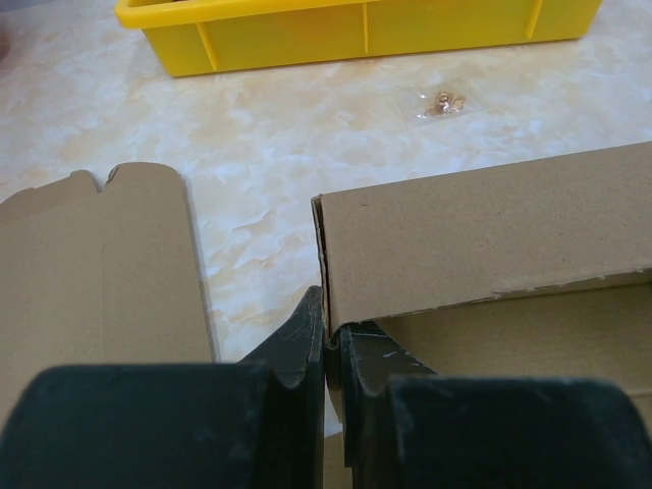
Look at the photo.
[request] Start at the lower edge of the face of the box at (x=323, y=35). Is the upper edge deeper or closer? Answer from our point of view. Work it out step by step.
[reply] Normal (right, down, forward): (0.01, 0.92, -0.39)
Result: closer
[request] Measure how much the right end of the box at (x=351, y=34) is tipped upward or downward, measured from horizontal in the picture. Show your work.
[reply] Ends: right (x=596, y=21); left (x=124, y=48)
Result: 3 degrees upward
